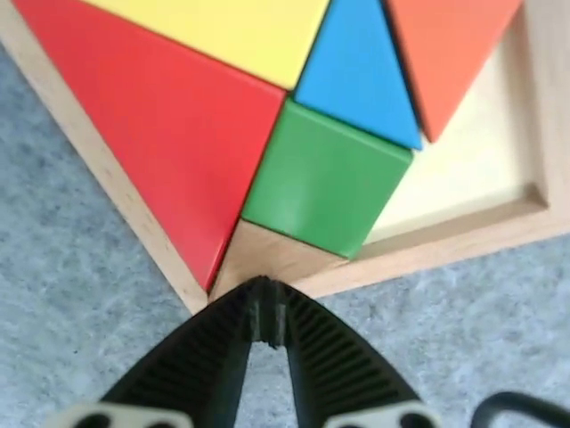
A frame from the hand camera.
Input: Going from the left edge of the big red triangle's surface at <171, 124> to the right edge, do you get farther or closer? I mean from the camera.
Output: Closer
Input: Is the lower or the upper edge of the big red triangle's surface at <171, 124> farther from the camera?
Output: Lower
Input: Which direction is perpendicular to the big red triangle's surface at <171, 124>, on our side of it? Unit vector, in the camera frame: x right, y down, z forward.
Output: [-0.10, 0.51, -0.86]
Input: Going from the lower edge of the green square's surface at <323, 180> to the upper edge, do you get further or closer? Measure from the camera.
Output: Closer
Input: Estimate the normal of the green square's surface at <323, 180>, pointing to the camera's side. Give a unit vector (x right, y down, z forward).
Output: [-0.09, 0.50, -0.86]
